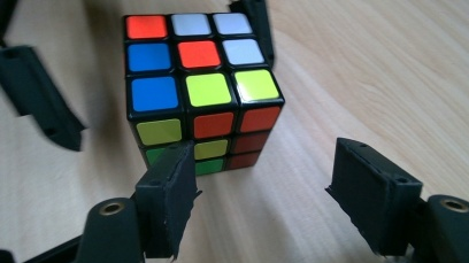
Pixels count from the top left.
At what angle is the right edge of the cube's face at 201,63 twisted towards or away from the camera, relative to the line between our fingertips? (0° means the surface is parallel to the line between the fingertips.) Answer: Away by 7°.
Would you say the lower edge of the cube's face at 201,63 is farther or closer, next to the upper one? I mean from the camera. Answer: Closer.
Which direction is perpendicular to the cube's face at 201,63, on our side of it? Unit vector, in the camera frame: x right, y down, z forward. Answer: x=0.10, y=-0.48, z=-0.87
